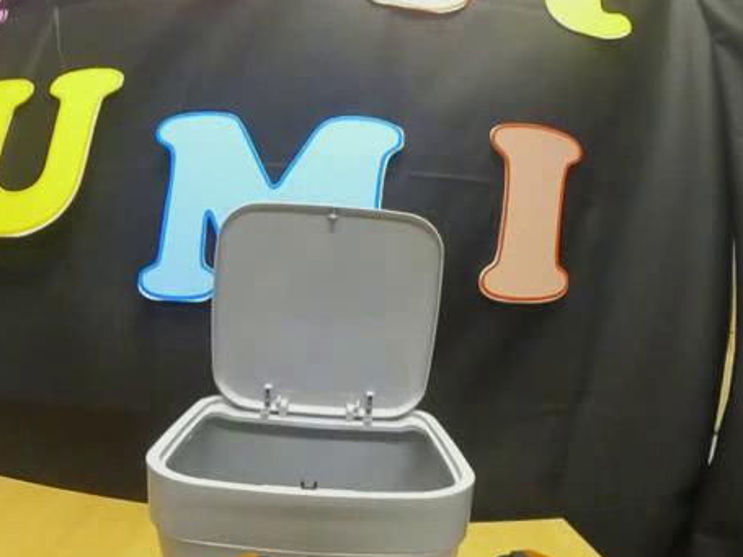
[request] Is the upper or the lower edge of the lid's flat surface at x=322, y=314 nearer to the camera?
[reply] Upper.
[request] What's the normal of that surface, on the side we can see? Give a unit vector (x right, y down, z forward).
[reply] (0.07, 0.14, -0.99)
